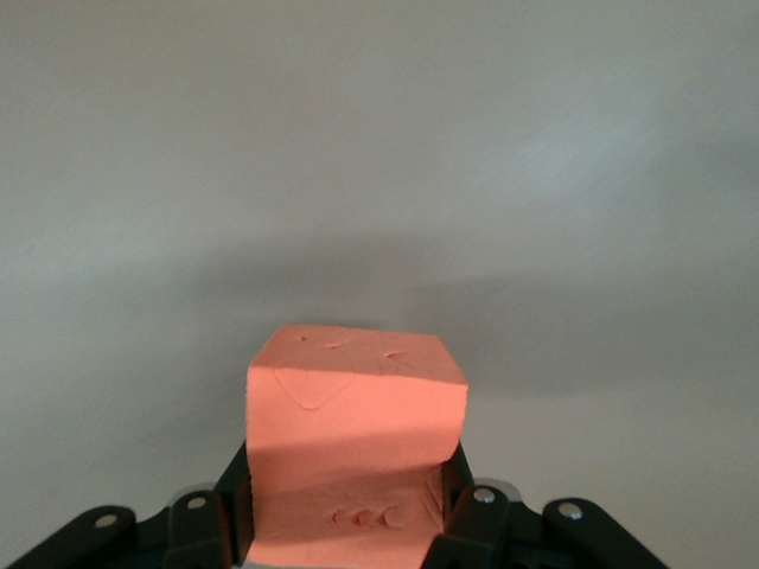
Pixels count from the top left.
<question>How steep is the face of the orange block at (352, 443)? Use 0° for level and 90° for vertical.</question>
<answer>6°</answer>
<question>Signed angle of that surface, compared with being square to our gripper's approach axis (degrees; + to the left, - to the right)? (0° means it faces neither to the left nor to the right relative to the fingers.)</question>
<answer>-1</answer>
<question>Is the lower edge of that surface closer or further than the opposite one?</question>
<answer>Further</answer>
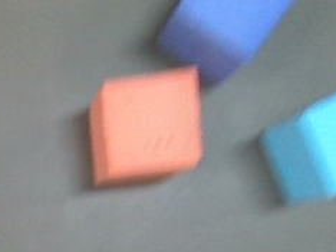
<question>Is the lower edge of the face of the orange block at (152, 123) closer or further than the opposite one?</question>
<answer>Closer</answer>
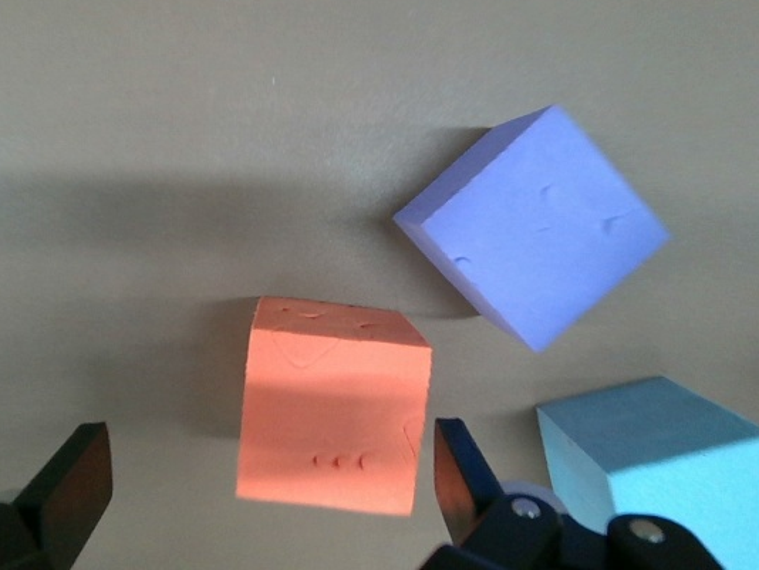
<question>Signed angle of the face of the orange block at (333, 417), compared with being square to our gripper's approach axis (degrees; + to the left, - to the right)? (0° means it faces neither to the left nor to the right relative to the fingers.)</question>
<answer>1</answer>
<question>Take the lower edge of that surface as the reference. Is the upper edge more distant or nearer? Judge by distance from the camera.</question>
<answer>Nearer</answer>
